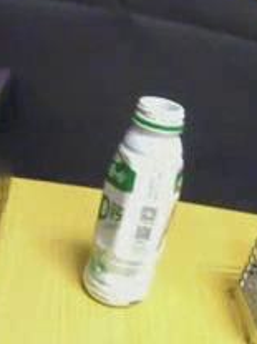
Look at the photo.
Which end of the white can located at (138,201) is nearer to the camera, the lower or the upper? upper
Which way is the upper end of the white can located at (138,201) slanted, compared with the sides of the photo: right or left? right
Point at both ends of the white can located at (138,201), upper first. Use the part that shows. (160,97) and (110,305)
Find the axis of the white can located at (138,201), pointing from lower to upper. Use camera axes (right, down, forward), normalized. x=0.18, y=-0.93, z=-0.32
